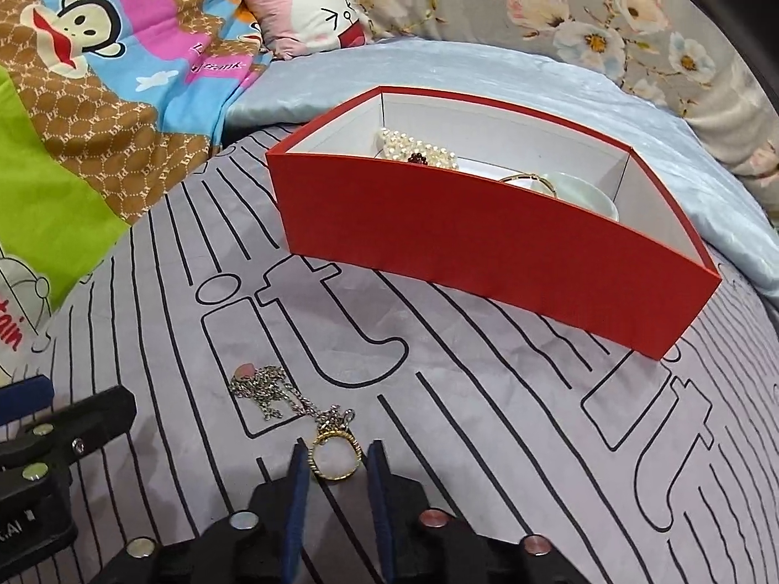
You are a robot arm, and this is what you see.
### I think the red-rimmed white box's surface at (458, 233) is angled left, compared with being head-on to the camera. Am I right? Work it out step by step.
Normal (right, down, forward): [-0.32, 0.70, -0.65]
Result: yes

